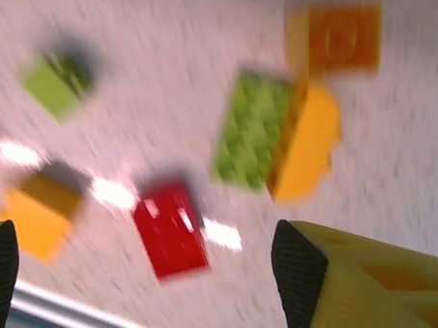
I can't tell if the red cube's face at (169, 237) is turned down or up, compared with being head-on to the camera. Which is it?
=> Down
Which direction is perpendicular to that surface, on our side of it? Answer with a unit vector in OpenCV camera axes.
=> [0.03, 0.26, -0.96]
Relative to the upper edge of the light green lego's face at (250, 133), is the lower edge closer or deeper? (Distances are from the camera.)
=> Deeper
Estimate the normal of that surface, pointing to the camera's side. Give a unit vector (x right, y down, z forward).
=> [-0.05, 0.27, -0.96]
